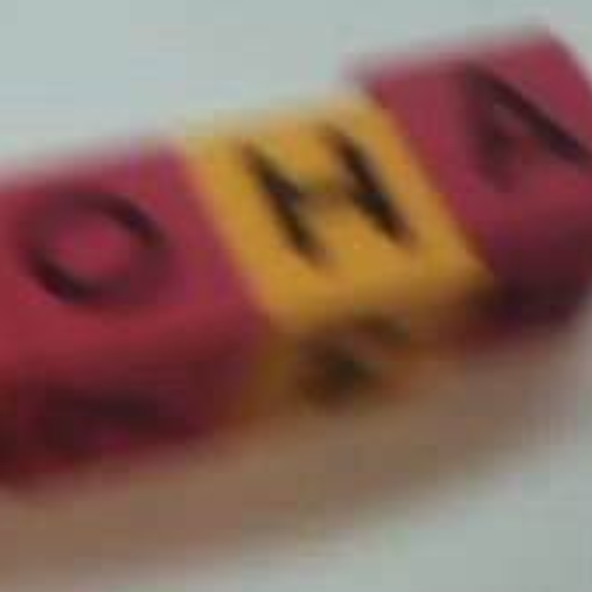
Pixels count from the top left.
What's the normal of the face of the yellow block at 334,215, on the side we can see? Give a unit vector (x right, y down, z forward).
[0.26, -0.56, -0.78]

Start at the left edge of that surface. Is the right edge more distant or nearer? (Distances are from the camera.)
More distant

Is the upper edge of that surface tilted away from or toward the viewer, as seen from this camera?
Away from the viewer

